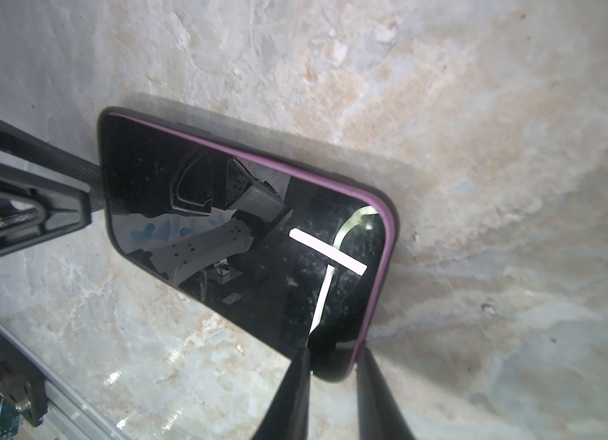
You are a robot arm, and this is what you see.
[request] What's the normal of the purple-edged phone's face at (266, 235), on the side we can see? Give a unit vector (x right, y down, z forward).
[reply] (-0.45, 0.23, -0.86)
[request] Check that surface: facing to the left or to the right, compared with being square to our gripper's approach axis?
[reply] To the left
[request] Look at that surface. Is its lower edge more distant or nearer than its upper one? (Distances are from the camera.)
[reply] More distant
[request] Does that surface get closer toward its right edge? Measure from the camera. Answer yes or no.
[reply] Yes
